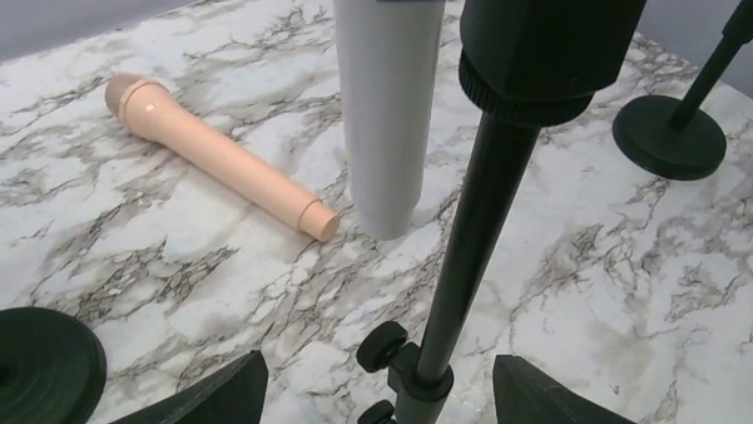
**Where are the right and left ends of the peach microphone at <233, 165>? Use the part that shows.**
<335, 231> and <108, 83>

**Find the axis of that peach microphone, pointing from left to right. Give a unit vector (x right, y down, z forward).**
(0.81, 0.50, -0.31)

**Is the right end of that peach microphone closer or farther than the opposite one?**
closer

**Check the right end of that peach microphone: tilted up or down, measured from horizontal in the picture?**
down

